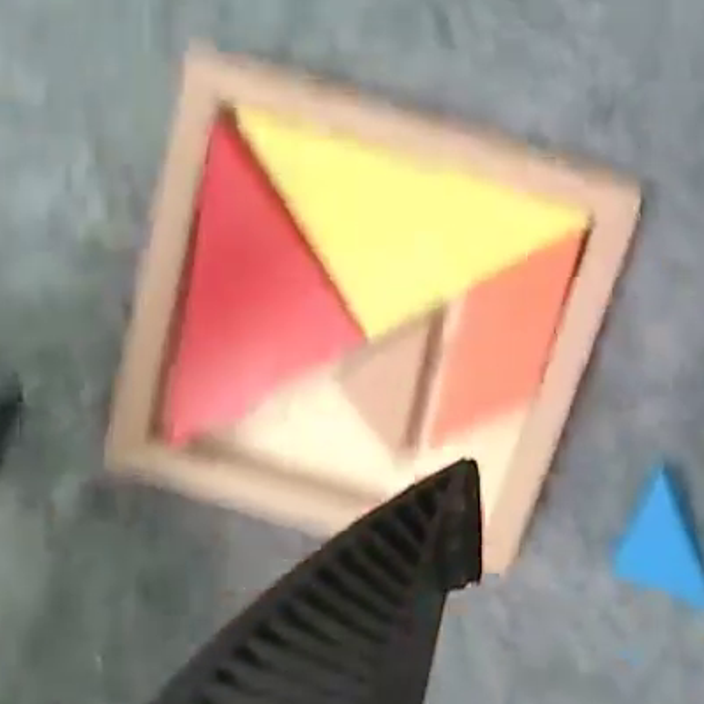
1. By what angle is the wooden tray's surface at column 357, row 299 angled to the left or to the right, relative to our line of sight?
To the left by 18°
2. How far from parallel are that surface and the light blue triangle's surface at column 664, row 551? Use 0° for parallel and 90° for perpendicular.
2°
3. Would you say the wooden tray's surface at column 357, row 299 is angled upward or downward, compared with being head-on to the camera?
Downward
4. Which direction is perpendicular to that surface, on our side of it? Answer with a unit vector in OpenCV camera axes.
[-0.31, 0.23, -0.92]
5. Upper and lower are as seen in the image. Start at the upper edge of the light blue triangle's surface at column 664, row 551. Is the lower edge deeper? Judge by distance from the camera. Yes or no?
Yes
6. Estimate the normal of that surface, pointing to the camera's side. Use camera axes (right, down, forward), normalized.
[-0.34, 0.24, -0.91]
